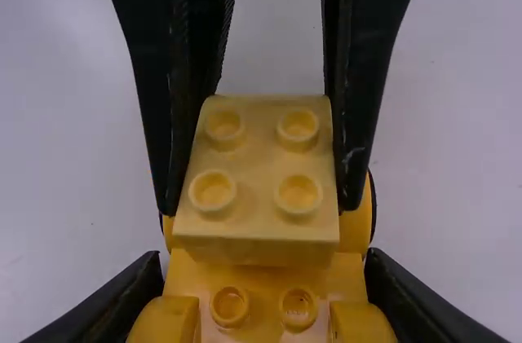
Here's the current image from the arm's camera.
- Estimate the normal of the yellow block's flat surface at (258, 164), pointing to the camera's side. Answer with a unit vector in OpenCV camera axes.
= x=-0.05, y=-0.46, z=-0.88
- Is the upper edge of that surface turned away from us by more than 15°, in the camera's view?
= yes
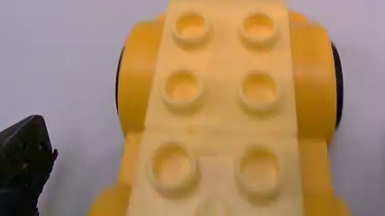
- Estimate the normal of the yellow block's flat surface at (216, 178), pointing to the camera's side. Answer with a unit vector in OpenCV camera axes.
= x=-0.13, y=-0.41, z=-0.90
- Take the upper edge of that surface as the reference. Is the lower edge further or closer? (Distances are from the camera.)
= closer
